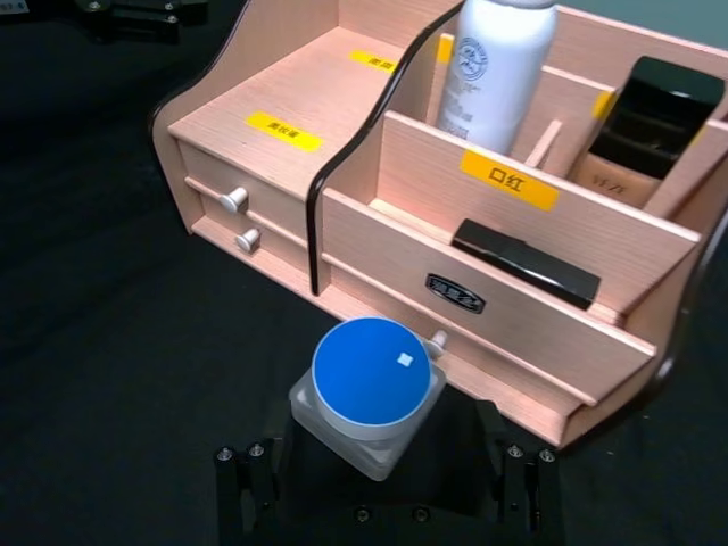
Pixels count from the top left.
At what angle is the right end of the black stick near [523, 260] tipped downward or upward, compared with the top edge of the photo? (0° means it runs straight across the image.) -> down by 26 degrees
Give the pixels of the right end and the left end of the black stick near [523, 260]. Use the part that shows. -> [596, 296] and [457, 228]
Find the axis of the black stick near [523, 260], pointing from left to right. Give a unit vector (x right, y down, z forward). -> (0.84, 0.46, -0.29)
